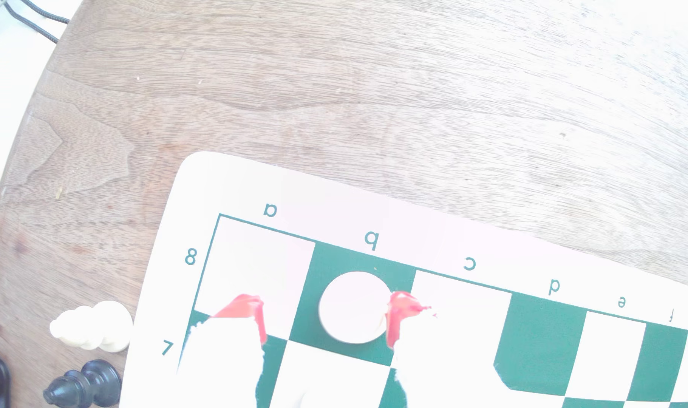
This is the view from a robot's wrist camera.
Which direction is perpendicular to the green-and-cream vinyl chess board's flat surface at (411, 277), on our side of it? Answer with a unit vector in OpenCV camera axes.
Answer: [0.00, -0.21, -0.98]
